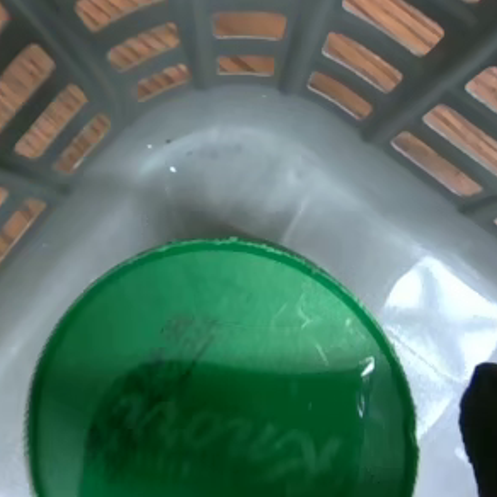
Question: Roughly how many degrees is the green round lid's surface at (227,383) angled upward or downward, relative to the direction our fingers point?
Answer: Up by 32 degrees.

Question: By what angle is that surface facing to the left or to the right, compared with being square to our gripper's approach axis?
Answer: Left by 5 degrees.

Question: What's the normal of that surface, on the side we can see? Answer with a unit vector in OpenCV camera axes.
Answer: x=0.02, y=0.00, z=-1.00

